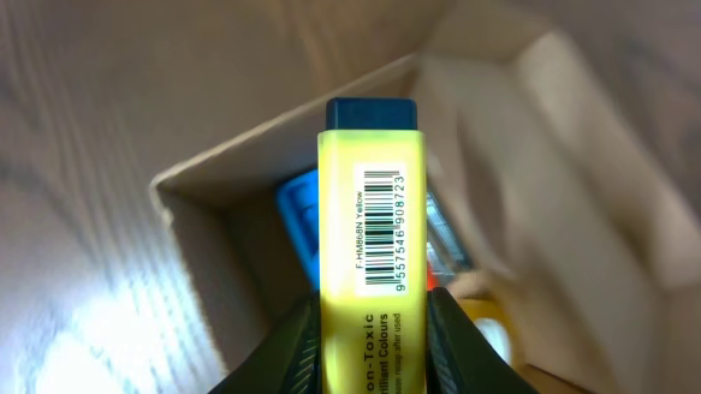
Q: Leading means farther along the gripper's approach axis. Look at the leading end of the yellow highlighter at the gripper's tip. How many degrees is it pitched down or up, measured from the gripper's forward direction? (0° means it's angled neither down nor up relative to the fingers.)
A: up by 62 degrees
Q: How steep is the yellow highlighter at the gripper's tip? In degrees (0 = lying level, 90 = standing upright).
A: 10 degrees
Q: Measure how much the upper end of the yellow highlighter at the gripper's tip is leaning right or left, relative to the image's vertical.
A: 0 degrees
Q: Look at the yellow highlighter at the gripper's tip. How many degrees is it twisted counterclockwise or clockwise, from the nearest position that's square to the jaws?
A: 0 degrees
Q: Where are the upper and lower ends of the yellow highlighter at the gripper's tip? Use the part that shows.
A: [374, 98] and [372, 393]
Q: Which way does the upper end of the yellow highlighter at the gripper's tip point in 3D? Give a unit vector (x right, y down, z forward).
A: [0.01, -1.00, 0.01]
